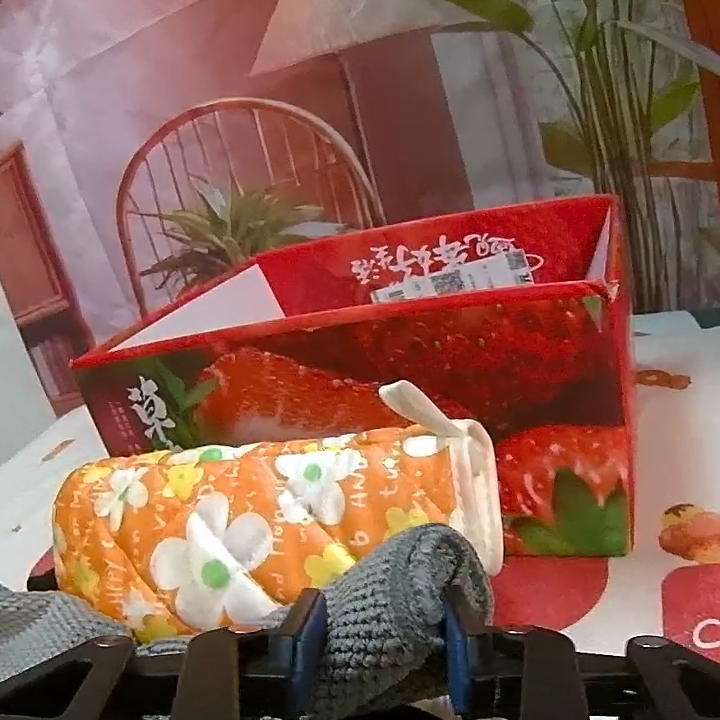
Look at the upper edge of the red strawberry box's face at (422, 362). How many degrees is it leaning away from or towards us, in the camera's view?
Towards us by 26 degrees.
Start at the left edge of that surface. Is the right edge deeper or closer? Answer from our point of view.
Closer.
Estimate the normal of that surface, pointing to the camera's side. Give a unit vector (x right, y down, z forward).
x=-0.39, y=0.41, z=-0.82
